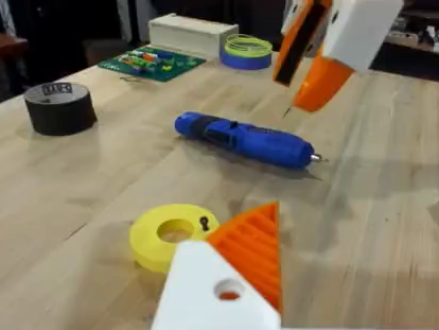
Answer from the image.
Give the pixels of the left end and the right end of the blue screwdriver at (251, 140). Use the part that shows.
(175, 120) and (323, 160)
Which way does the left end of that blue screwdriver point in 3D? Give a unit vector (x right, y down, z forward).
[-0.86, -0.26, 0.45]
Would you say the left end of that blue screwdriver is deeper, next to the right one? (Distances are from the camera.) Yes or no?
Yes
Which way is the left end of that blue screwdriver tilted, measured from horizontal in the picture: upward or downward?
Upward
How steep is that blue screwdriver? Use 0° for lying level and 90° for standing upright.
1°
